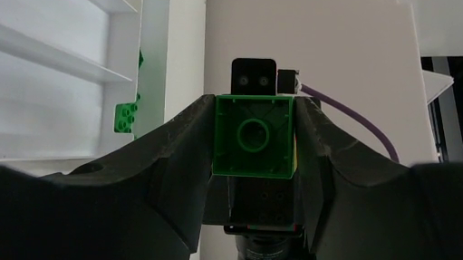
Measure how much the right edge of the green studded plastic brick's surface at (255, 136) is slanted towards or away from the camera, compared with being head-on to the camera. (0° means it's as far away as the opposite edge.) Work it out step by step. Normal (right, down, forward): (-0.25, 0.01, -0.97)
Result: Towards by 10°.
